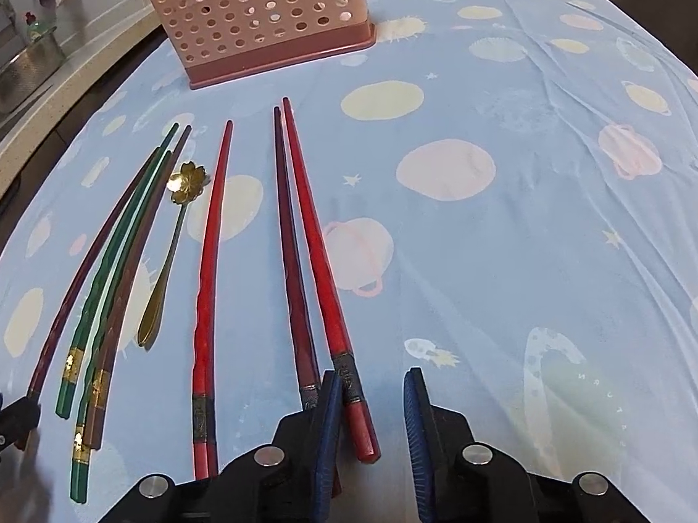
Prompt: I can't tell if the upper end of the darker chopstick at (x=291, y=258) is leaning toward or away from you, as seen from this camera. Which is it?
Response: Away.

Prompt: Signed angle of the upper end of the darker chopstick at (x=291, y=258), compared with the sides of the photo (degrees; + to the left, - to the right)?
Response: 7

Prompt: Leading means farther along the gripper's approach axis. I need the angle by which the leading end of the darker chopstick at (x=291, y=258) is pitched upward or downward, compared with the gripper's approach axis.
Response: 42 degrees up.

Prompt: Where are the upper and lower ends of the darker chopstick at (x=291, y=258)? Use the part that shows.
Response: (x=277, y=106) and (x=313, y=408)

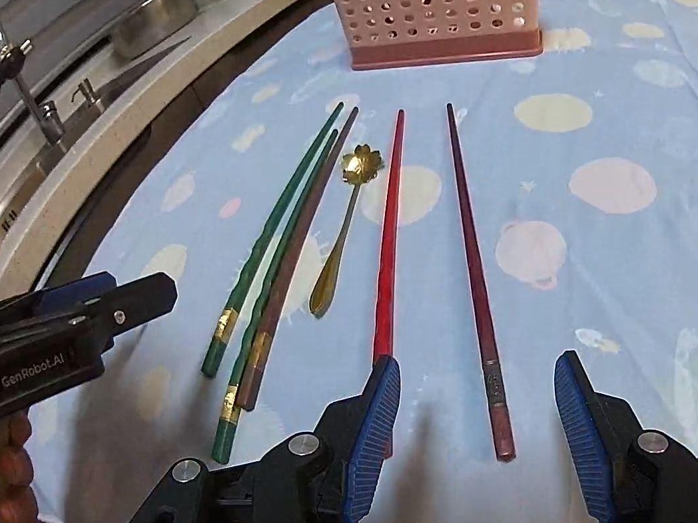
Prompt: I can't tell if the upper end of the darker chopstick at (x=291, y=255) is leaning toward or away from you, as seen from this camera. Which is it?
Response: Away.

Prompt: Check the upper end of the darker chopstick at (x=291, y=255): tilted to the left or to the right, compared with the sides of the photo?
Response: Right.

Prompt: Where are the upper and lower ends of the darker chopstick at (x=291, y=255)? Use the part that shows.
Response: (x=356, y=107) and (x=244, y=409)

